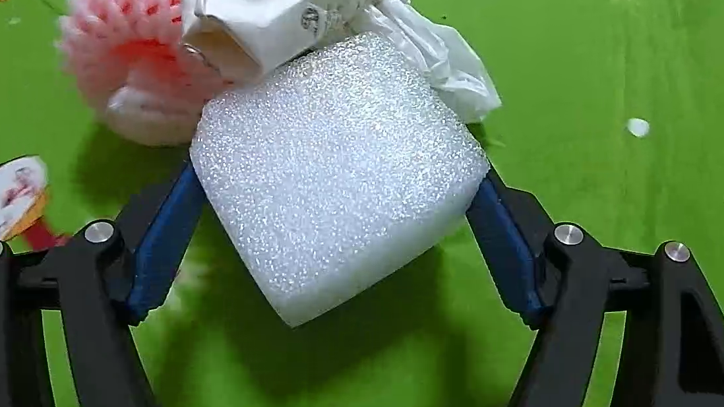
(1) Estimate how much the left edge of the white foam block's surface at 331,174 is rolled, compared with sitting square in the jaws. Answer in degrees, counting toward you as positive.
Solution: -5
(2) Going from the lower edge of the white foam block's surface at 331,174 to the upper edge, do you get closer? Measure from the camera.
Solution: no
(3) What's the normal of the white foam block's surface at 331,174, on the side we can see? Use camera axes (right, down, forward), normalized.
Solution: [-0.02, -0.37, -0.93]
